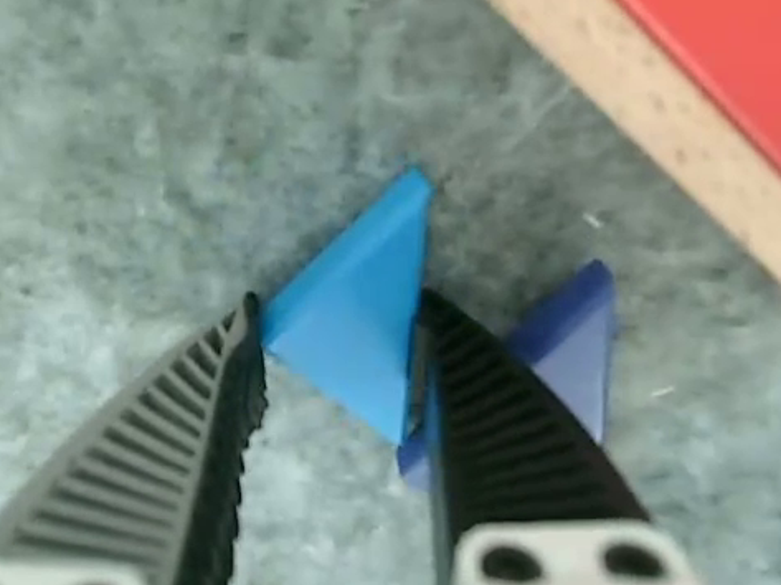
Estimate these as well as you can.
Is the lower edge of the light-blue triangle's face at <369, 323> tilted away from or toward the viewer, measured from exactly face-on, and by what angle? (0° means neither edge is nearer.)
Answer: 36° away
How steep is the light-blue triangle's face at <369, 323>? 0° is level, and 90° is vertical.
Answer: 6°
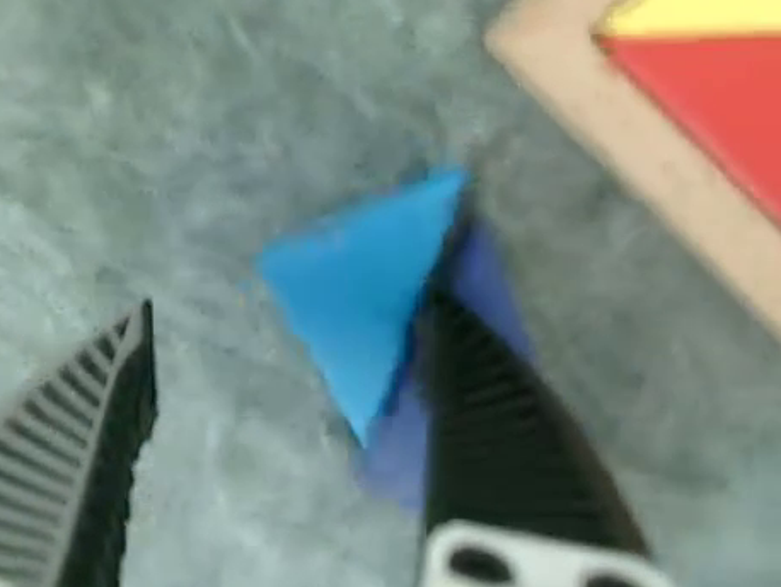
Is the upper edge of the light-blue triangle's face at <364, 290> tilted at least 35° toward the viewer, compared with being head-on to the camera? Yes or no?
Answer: no
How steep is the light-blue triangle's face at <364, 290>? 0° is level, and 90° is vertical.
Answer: 1°
